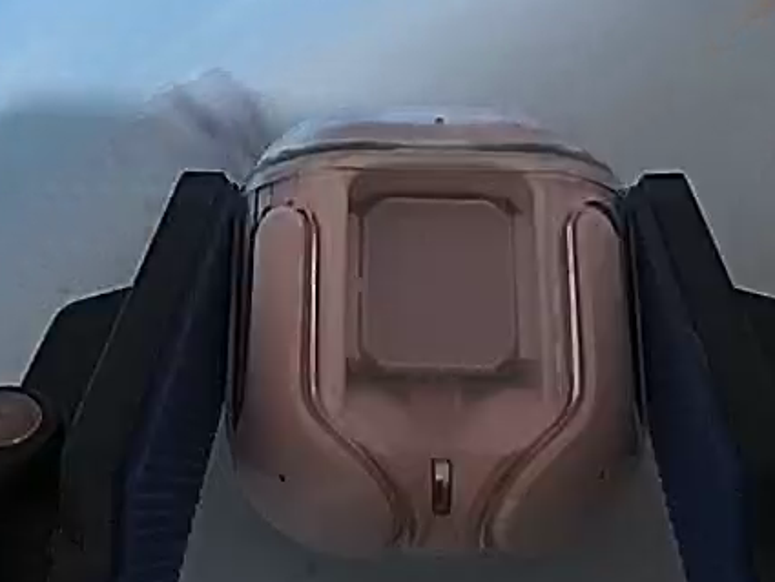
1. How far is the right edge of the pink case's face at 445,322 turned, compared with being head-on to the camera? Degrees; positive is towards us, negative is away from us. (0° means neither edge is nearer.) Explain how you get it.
Normal (right, down, forward): [0.03, -0.27, -0.96]
Result: -5
